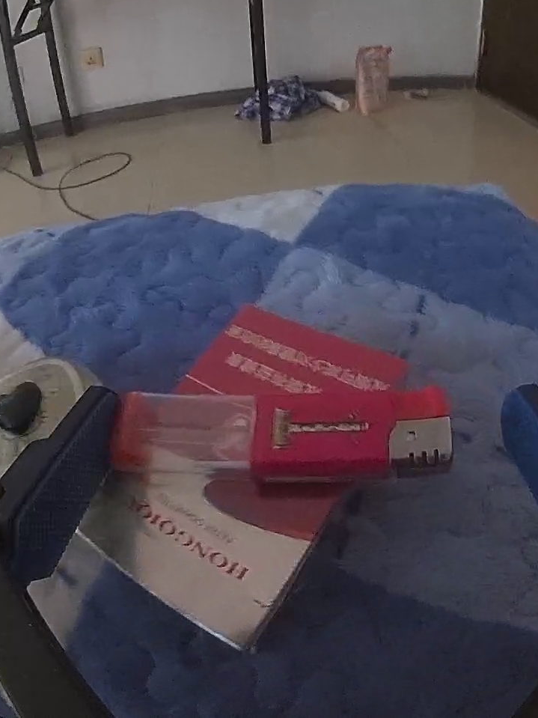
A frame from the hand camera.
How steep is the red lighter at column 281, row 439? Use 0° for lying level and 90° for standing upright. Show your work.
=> Ends: right column 452, row 434; left column 111, row 426
Axis, left to right (right, down, forward): (0.96, -0.01, -0.26)
Up: (-0.12, -0.59, -0.80)
Result: 6 deg.
